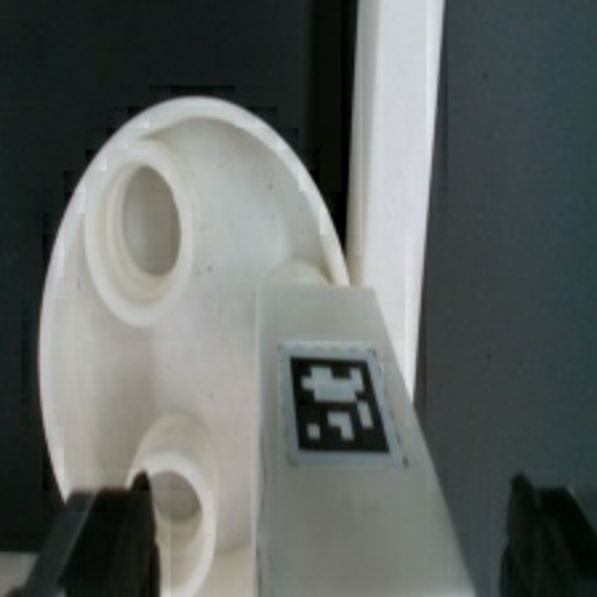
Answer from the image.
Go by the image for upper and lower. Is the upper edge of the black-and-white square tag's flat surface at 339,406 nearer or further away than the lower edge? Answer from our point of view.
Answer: further away
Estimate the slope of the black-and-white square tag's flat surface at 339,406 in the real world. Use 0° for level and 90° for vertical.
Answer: 73 deg
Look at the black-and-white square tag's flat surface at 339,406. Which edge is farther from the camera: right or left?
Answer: right
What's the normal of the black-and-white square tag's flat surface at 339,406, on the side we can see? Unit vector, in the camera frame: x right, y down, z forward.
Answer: (0.09, -0.87, -0.49)
